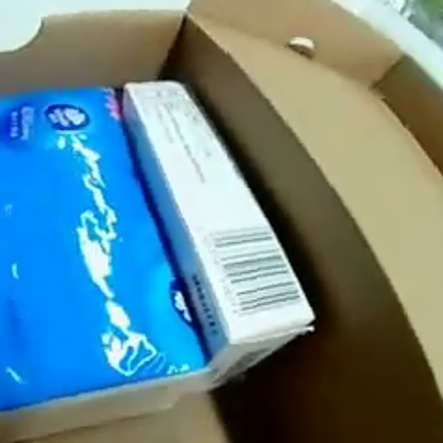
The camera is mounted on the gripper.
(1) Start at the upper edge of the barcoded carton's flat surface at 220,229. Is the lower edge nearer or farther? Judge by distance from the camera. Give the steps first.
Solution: Normal (right, down, forward): (0.24, -0.61, -0.75)
Result: nearer
